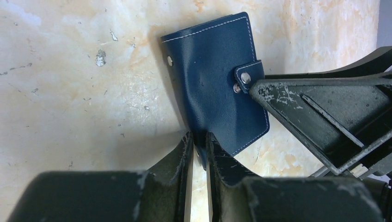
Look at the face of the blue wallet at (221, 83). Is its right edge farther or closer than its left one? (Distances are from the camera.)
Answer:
farther
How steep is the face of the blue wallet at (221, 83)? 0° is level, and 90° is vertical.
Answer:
8 deg
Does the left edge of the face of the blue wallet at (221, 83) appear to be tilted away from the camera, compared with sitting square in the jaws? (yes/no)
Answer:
no
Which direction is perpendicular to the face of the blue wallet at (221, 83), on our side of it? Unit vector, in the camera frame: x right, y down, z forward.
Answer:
(0.49, 0.14, -0.86)
